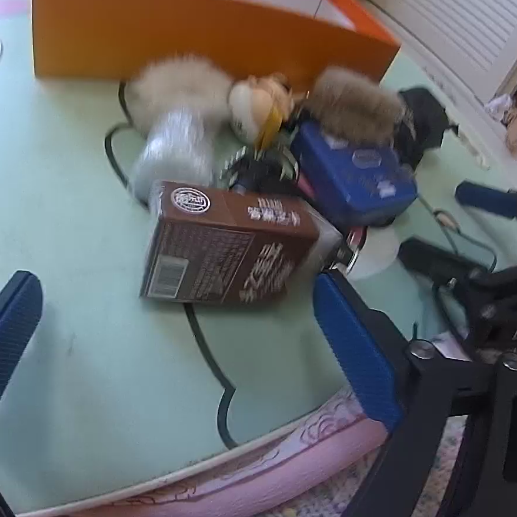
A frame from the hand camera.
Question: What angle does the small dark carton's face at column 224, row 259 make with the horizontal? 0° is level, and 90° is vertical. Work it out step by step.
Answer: Normal (right, down, forward): [0.23, 0.72, -0.65]
Up: [0.36, -0.48, -0.80]
Result: 75°

